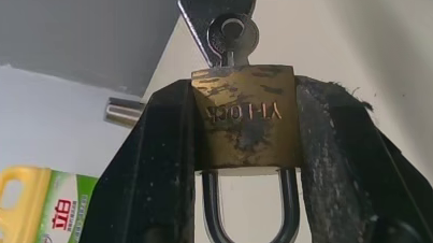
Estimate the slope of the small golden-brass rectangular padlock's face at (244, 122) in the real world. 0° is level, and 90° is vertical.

62°

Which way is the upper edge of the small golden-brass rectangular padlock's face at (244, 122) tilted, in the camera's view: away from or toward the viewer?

away from the viewer

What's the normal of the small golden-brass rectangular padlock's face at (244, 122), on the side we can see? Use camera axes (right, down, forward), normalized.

(-0.11, -0.20, -0.97)

